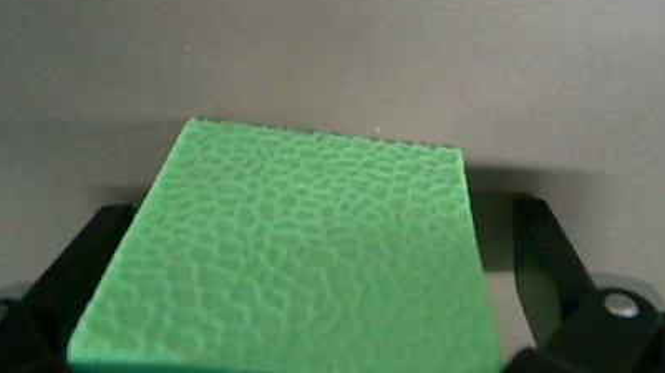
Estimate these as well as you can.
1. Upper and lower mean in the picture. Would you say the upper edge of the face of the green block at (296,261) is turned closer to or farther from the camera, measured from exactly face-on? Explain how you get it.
Normal (right, down, forward): x=0.09, y=-0.74, z=-0.67
Result: Farther from the camera.
